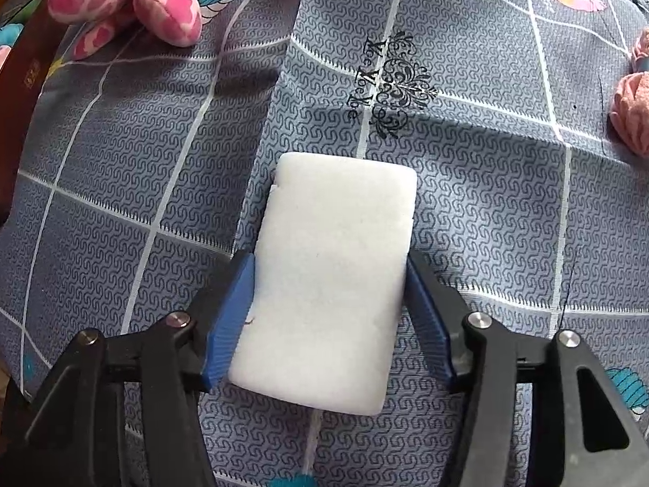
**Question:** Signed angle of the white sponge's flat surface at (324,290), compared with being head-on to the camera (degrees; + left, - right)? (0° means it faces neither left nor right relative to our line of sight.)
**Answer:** 5

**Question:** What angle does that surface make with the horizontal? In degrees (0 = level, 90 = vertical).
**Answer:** 2 degrees

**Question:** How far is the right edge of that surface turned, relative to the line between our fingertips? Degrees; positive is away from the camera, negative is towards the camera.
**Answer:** -5

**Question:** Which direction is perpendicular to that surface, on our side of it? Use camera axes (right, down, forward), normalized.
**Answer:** x=-0.09, y=-0.24, z=-0.97

